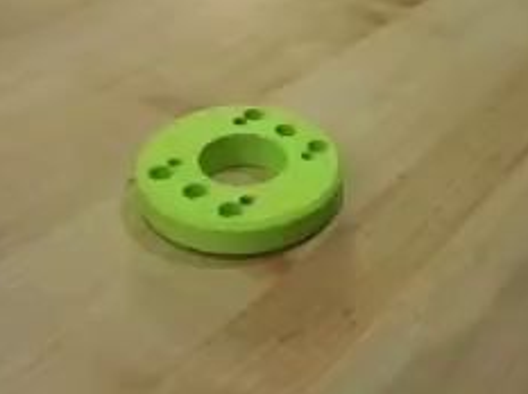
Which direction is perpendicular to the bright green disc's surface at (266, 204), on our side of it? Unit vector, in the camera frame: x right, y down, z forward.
[-0.02, -0.74, -0.67]
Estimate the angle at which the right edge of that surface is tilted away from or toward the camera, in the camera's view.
2 degrees toward
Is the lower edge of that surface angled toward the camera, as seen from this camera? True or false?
true
